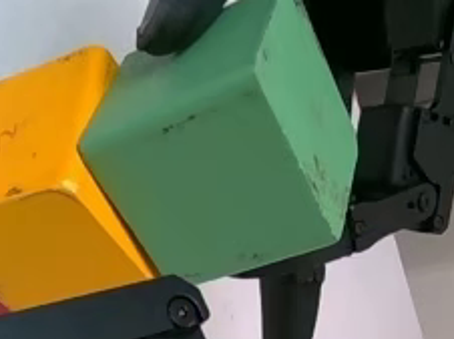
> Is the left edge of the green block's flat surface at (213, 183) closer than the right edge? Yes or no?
no
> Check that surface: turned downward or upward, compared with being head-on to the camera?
down
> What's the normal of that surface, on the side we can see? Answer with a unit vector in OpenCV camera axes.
[-0.11, 0.61, -0.79]
